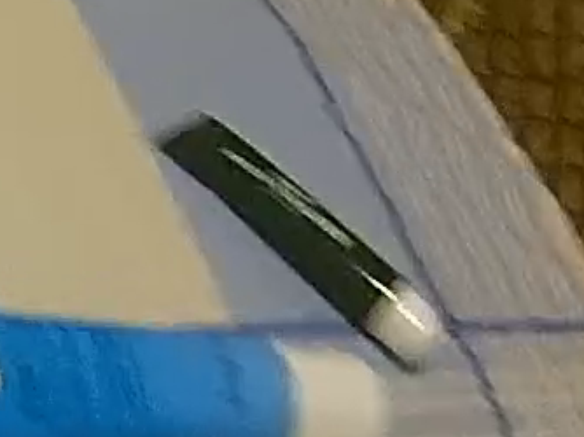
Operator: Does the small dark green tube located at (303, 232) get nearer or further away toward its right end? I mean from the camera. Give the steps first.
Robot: Ends: right (428, 354); left (173, 117)
Axis, left to right (right, down, forward): [0.74, 0.64, -0.21]
Result: nearer
